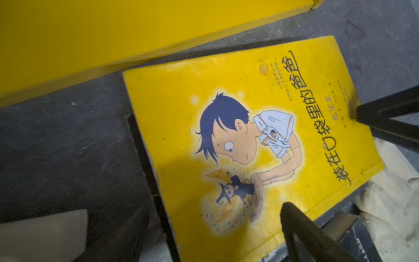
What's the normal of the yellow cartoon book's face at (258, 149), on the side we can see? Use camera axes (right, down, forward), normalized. [0.27, -0.17, -0.95]
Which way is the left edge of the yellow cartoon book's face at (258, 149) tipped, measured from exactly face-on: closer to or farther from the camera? Closer to the camera.
